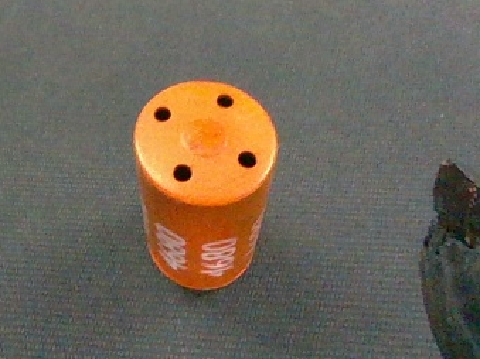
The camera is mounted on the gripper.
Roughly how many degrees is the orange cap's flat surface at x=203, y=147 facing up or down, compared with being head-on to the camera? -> 32 deg up
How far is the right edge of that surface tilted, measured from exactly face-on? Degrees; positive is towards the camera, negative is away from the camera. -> -4
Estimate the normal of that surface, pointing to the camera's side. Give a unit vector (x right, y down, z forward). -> [0.11, -0.48, -0.87]
